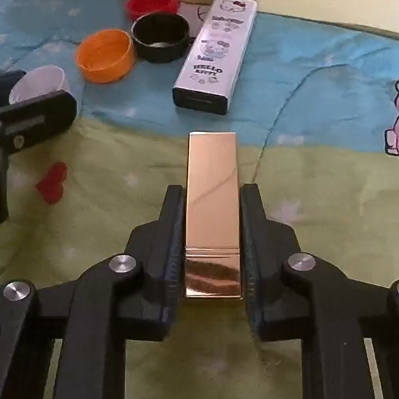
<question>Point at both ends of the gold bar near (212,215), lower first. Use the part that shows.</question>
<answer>(213,298) and (212,132)</answer>
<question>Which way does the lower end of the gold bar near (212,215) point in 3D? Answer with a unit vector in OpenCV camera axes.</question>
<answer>(-0.01, 0.95, -0.33)</answer>
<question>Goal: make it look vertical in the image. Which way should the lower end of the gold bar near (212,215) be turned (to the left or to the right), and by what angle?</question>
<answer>0°</answer>
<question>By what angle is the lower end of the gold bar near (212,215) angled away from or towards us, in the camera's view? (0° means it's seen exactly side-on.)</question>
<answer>Towards us by 17°</answer>
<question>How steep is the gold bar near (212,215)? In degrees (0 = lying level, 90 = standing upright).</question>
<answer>5°</answer>
